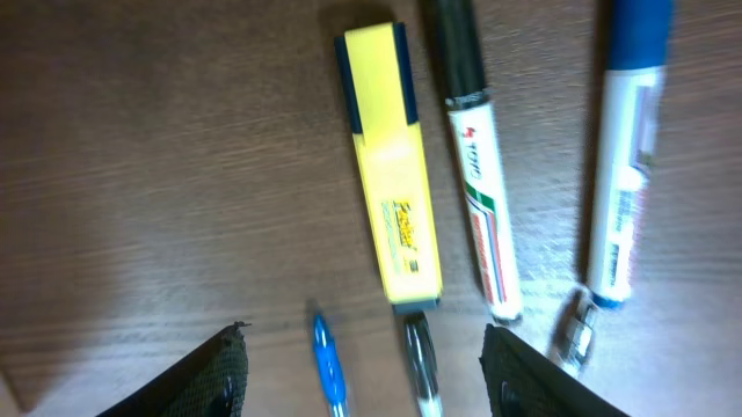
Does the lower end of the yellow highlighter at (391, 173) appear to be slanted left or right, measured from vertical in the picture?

right

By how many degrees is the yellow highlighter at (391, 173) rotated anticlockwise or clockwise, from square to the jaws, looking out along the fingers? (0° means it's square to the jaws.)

12° anticlockwise

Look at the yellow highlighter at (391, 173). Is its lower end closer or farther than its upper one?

farther

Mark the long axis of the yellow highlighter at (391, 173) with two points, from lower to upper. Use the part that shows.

(417, 311) and (364, 27)

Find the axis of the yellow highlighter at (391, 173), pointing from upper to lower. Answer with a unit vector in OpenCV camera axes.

x=0.19, y=0.89, z=0.42

